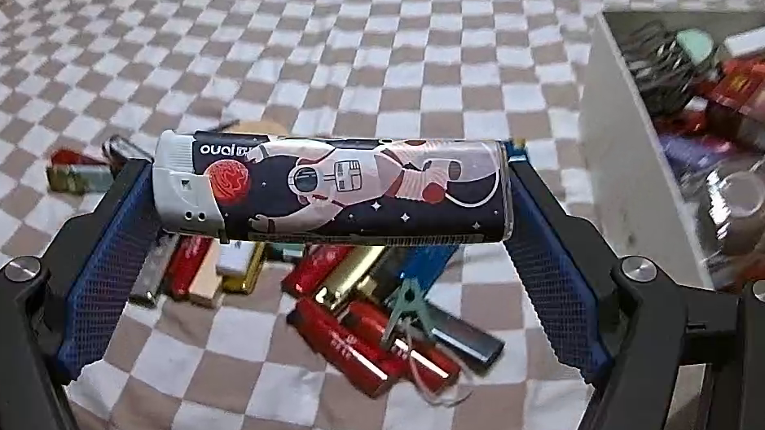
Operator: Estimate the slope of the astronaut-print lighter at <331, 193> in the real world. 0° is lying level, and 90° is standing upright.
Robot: 7°
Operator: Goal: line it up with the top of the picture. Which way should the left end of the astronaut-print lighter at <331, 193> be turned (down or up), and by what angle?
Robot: turn it 2° down
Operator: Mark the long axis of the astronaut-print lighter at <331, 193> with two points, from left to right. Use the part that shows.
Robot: <152, 179> and <512, 192>
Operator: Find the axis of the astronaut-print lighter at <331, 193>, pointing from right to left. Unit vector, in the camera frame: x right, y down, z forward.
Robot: x=-1.00, y=-0.02, z=-0.09
